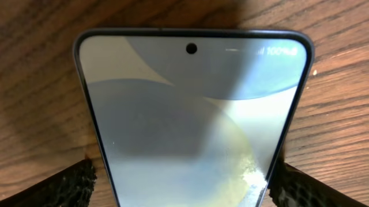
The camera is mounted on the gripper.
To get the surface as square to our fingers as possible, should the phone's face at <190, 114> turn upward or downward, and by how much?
Turn it upward by 2°.
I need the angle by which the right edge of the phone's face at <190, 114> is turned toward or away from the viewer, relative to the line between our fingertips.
Toward the viewer by 1°.
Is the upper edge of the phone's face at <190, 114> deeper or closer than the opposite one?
Closer.
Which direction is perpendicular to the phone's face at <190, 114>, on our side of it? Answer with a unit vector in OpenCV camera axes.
(-0.01, 0.47, -0.88)
